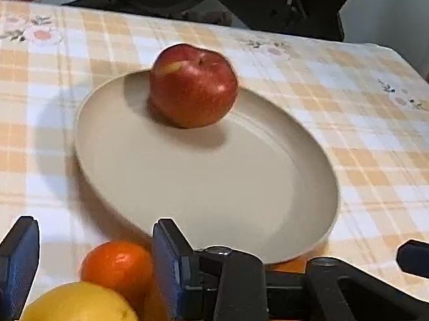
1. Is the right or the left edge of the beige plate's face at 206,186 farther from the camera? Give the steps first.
Normal (right, down, forward): (0.34, -0.70, -0.63)
Result: the right edge
